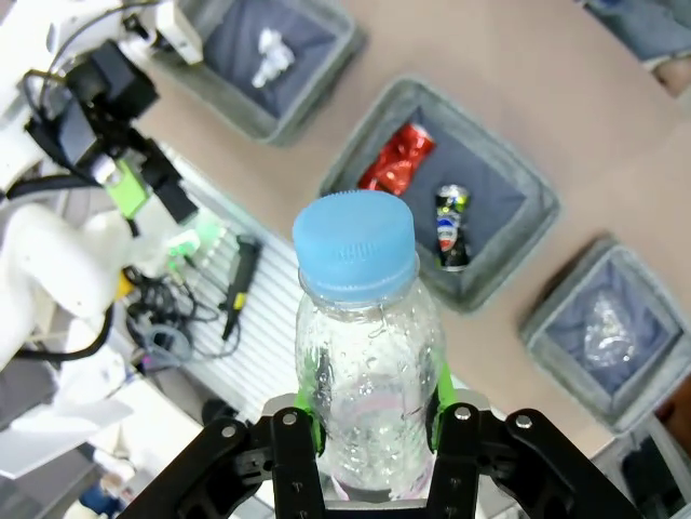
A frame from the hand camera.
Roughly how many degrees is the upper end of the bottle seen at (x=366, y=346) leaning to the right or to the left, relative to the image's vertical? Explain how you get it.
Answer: Ends: upper (x=353, y=191); lower (x=378, y=501)
Result: 5 degrees left.
